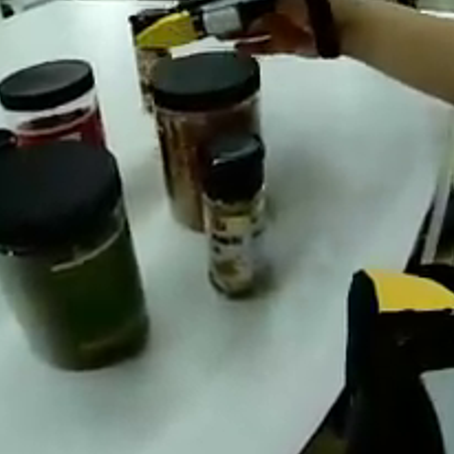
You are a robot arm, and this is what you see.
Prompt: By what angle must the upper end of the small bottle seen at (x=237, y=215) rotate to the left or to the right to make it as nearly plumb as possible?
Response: 0 degrees

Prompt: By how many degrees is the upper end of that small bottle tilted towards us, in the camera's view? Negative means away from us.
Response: 39

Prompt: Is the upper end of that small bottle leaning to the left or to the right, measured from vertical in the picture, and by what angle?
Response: left by 3 degrees

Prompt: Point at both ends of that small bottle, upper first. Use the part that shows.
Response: (x=230, y=133) and (x=240, y=296)

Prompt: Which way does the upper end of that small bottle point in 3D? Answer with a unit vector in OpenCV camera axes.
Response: (-0.07, -0.77, -0.63)

